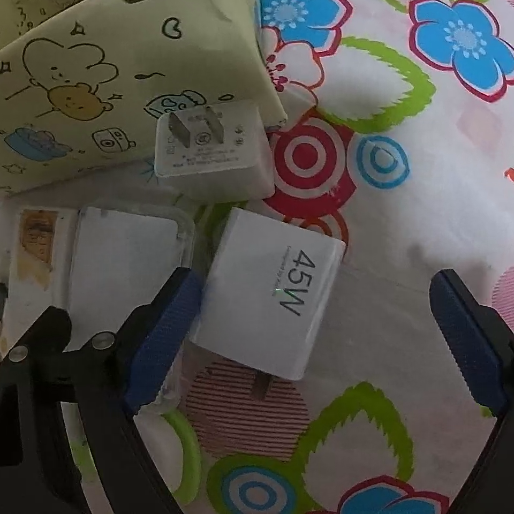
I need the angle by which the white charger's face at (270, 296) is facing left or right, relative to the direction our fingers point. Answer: 0 deg
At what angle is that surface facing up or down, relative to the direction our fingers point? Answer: 31 deg up
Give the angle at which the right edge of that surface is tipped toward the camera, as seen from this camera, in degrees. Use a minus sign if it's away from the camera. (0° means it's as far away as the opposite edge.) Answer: 7
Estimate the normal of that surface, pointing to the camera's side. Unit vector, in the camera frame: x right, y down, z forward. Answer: [-0.16, -0.07, -0.98]
